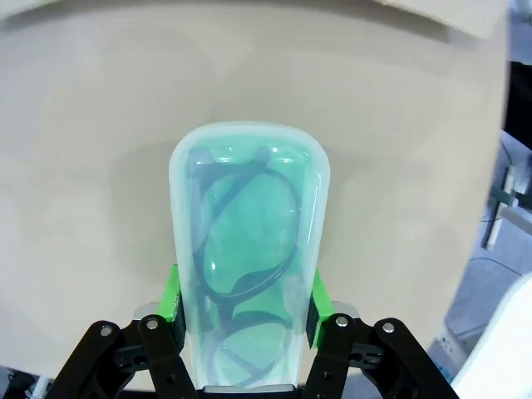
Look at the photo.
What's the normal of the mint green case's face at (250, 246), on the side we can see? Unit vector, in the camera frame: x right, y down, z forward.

x=0.07, y=0.22, z=-0.97

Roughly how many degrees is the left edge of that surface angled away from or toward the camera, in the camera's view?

1 deg toward the camera.

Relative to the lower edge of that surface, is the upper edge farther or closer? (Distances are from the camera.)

Closer.

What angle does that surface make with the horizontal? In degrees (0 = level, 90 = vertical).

11 deg.

